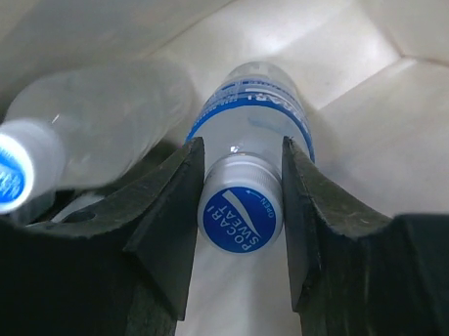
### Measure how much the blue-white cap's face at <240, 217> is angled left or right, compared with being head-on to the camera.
Left by 5°.

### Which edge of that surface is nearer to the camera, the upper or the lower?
Upper.

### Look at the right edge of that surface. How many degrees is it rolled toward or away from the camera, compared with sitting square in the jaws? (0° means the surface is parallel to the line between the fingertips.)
Toward by 1°.

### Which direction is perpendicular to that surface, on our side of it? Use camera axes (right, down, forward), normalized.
(-0.11, 0.38, -0.92)

